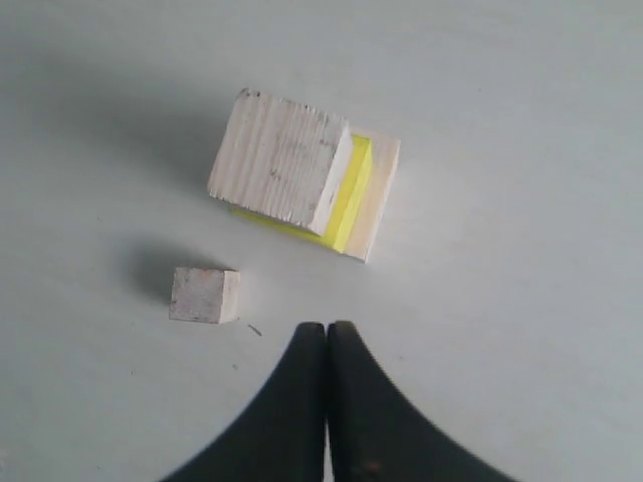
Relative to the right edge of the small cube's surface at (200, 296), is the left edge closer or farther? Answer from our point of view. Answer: farther
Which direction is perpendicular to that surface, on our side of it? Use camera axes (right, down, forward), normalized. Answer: [-0.14, -0.06, -0.99]
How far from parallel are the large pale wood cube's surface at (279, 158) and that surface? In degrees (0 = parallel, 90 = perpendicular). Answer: 3°
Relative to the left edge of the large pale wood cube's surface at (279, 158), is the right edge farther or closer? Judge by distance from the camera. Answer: closer
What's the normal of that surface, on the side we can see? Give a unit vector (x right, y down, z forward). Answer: [-0.14, -0.02, -0.99]
